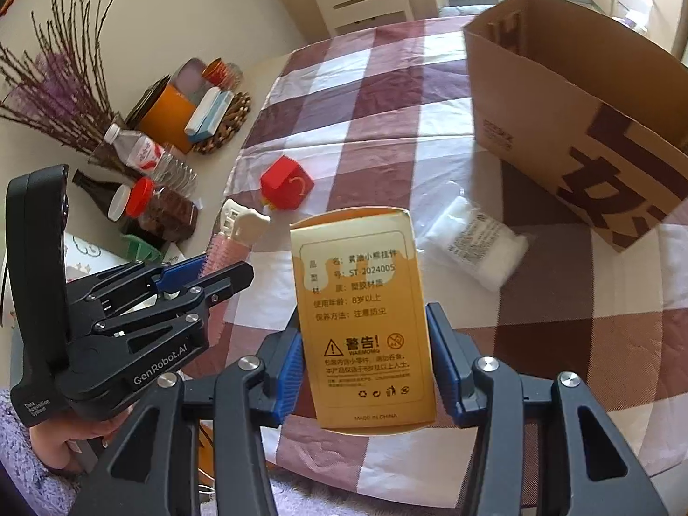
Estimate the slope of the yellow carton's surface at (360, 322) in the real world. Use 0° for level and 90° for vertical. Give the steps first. Normal (right, down, forward): [-0.18, -0.02, -0.98]
Up: [-0.39, -0.29, -0.87]
Result: 21 degrees
